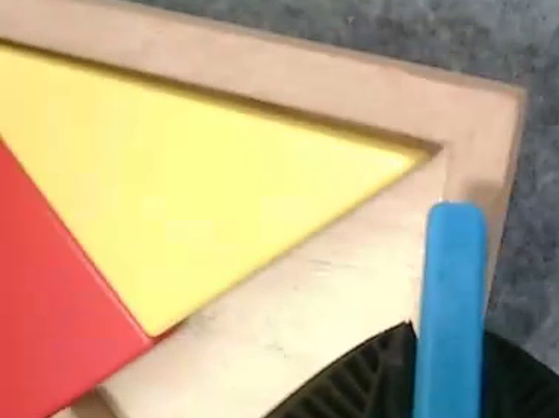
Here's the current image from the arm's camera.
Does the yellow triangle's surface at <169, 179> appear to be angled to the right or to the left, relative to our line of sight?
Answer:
left
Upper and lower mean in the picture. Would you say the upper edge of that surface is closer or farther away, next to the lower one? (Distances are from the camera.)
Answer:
closer
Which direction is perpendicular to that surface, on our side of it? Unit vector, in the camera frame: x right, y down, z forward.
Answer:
[-0.37, 0.29, -0.88]
